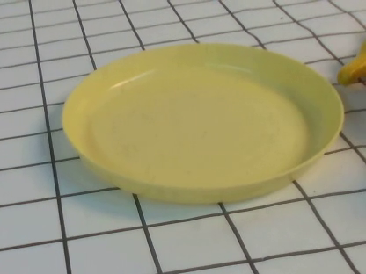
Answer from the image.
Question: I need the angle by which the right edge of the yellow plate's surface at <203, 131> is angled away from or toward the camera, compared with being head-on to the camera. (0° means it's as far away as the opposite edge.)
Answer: 2 degrees away

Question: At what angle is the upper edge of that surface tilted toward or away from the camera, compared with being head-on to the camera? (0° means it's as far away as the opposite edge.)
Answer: 56 degrees away

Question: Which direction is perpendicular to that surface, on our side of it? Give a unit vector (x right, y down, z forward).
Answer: x=0.00, y=-0.82, z=-0.57

